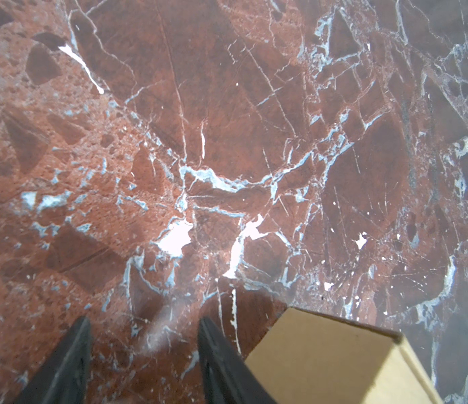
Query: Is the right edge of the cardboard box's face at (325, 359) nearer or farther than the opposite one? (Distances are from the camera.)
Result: nearer
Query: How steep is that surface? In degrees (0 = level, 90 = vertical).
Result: 84°
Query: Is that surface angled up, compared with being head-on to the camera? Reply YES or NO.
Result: YES
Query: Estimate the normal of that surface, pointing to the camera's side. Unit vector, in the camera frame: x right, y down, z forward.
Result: x=-0.51, y=-0.83, z=-0.20
